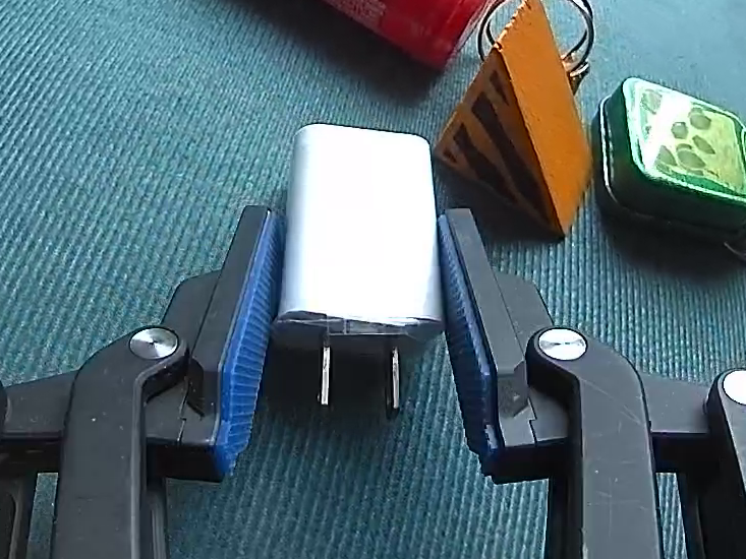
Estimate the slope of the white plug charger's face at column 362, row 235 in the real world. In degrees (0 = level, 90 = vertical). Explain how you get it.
Normal (right, down, forward): x=0.12, y=-0.47, z=-0.88
Up: x=0.28, y=-0.38, z=-0.88
Result: 10°

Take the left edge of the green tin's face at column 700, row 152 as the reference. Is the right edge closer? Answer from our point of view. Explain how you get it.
Normal (right, down, forward): x=0.24, y=-0.40, z=-0.89
Result: no

